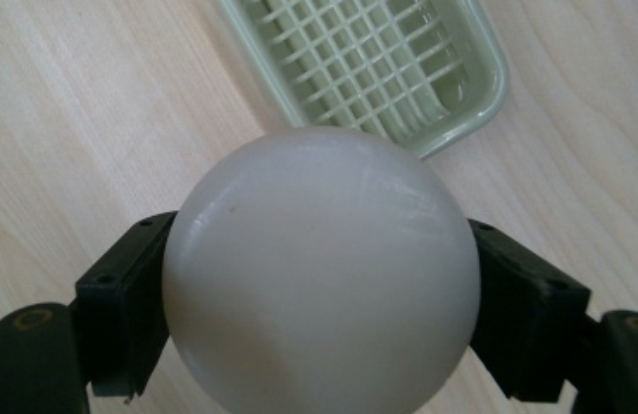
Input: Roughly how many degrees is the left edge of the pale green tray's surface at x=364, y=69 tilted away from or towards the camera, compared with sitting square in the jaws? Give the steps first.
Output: Normal (right, down, forward): x=0.06, y=0.19, z=-0.98
Line between the fingertips: x=0.99, y=0.01, z=0.13
Result: 4 degrees away.
